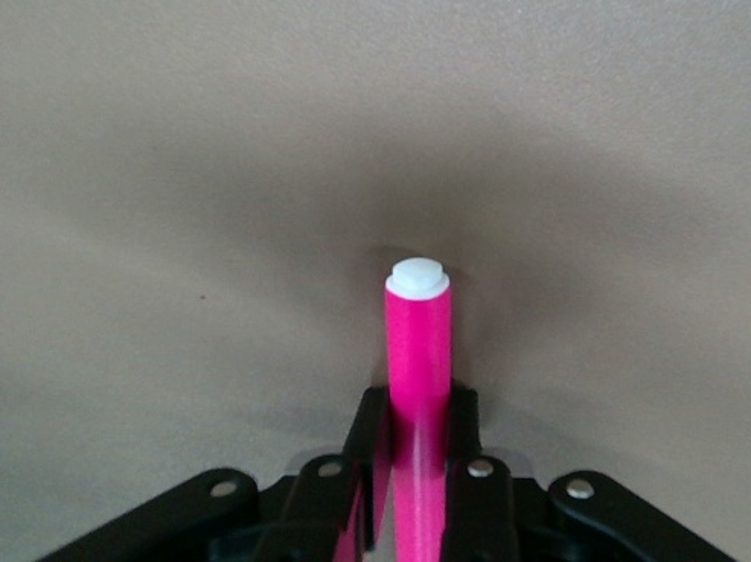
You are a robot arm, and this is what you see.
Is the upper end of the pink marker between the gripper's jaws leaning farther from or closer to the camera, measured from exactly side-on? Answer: closer
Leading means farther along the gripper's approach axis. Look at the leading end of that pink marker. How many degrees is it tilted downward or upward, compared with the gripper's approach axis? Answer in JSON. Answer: {"direction": "down", "degrees": 75}
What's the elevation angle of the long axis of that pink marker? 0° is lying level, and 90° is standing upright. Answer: 4 deg
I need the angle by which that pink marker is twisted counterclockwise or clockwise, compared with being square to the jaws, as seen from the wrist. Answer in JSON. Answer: {"direction": "CW", "degrees": 2}
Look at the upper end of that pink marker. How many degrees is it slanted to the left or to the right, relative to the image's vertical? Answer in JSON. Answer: {"direction": "none", "degrees": 0}
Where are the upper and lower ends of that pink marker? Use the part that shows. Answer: [418, 258] and [420, 561]
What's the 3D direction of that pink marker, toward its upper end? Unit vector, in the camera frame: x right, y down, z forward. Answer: [-0.04, -0.89, -0.45]
